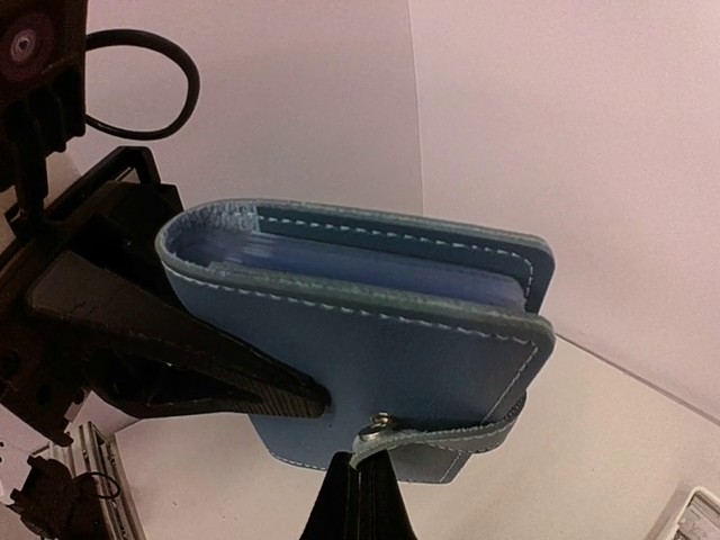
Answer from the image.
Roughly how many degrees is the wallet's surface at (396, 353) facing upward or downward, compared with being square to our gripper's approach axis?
down by 17 degrees
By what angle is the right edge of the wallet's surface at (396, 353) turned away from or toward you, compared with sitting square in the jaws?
toward by 17 degrees
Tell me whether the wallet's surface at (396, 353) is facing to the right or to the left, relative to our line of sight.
left
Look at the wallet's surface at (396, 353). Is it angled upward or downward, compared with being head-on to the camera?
down
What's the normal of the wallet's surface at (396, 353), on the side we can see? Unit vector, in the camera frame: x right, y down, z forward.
x=-0.26, y=0.66, z=-0.70
